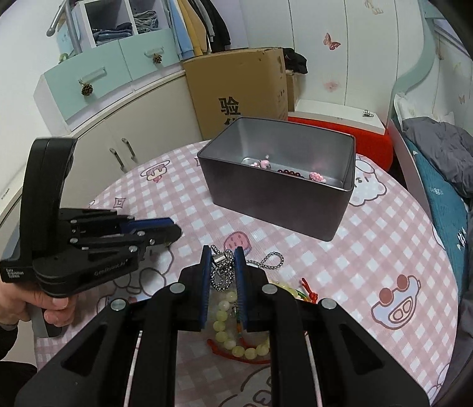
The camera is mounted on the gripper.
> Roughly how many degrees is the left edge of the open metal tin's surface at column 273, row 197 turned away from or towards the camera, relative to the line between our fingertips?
away by 31 degrees
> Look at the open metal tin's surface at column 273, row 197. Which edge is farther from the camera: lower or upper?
lower
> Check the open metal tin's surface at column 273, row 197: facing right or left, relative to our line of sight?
left
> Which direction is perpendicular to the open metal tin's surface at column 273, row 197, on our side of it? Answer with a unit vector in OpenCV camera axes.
x=-0.47, y=0.69, z=-0.54
